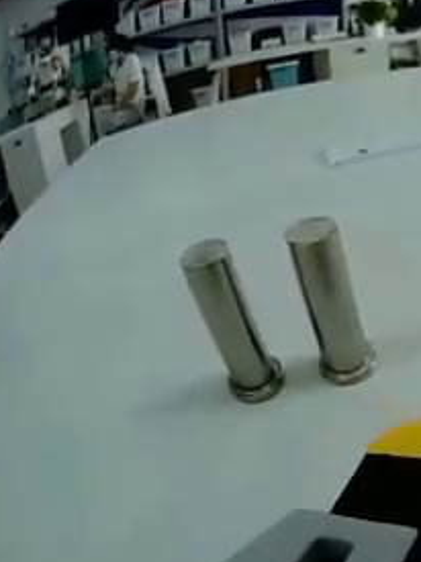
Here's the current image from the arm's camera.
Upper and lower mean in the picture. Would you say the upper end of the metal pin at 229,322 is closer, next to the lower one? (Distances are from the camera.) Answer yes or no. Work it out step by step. Ends: upper 197,243; lower 269,398
Axis, lower to upper (right, down, forward): (-0.36, -0.82, -0.45)
Result: Yes
